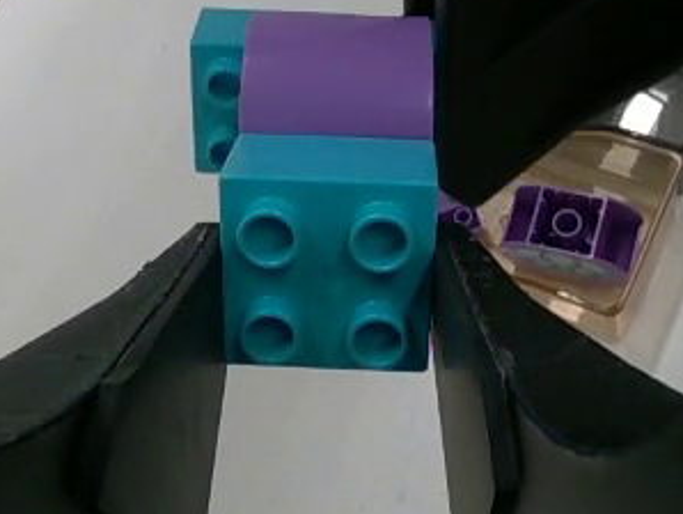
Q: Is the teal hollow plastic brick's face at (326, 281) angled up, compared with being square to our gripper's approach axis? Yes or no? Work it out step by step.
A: Normal (right, down, forward): [-0.02, 0.38, -0.92]
Fingers: [0.01, -0.85, 0.53]
Result: Yes
